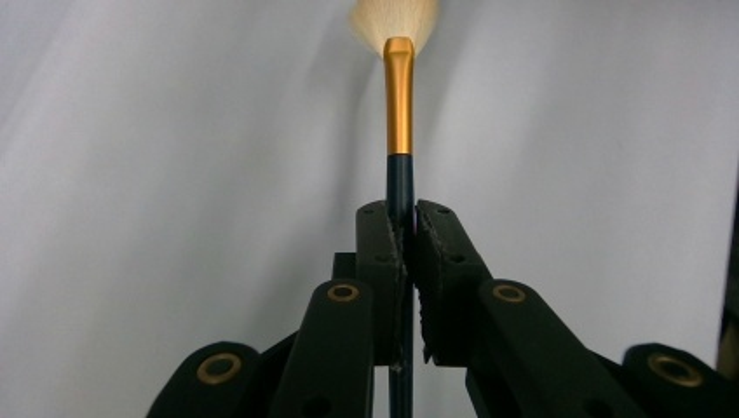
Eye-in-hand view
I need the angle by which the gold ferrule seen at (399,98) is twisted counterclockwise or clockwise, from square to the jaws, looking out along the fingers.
0°
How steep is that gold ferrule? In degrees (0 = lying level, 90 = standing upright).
9°
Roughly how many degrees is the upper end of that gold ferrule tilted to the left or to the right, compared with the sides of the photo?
0°
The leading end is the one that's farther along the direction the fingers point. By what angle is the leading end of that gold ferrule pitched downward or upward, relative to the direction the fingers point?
upward by 72°
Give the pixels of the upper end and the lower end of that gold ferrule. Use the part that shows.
(399,37) and (399,154)
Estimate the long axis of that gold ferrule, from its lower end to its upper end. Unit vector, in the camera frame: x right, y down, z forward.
[0.01, -1.00, -0.01]
